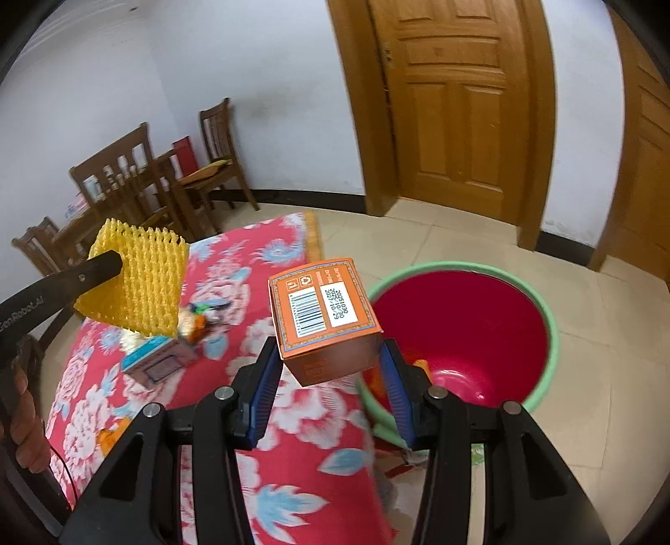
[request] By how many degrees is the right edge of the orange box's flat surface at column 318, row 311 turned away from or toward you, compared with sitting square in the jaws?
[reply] 6° toward
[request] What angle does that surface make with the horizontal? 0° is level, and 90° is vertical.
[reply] 12°
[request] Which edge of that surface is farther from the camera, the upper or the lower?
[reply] upper
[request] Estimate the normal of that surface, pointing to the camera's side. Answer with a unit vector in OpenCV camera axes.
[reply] (-0.10, -0.62, -0.78)
